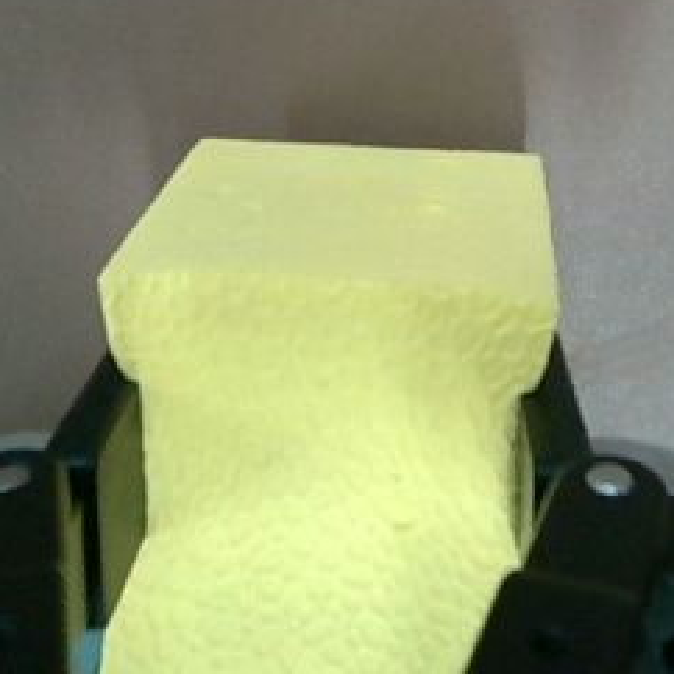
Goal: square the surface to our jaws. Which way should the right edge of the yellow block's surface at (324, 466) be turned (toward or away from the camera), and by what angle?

turn it 2° away from the camera

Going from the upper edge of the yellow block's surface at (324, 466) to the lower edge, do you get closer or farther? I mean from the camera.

farther

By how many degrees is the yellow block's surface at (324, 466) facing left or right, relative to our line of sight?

7° left

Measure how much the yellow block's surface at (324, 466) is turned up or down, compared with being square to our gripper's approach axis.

3° down

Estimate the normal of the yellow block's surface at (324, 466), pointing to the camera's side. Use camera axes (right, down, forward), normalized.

(-0.09, 0.41, -0.91)

